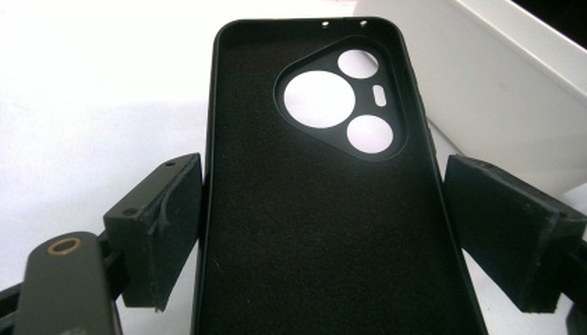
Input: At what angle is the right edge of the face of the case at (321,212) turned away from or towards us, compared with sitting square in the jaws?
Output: 1° towards
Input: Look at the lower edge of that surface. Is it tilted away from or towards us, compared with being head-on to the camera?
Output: towards
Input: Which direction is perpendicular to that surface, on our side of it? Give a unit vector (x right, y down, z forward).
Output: x=-0.02, y=-0.41, z=-0.91
